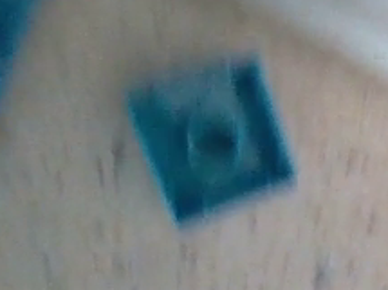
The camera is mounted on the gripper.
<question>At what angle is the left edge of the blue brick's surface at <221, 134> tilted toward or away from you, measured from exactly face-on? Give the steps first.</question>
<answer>Normal (right, down, forward): x=0.11, y=0.08, z=-0.99
Result: Toward by 8°</answer>
